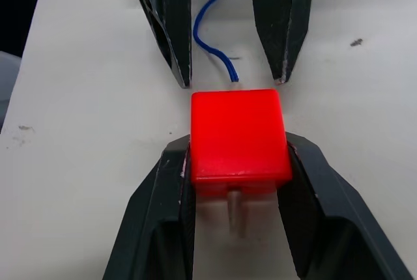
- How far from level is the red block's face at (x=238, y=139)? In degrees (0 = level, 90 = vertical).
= 4 degrees.
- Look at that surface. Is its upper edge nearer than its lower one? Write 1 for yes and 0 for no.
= 0
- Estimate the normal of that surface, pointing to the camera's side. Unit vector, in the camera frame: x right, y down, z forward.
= x=-0.07, y=-0.42, z=-0.91
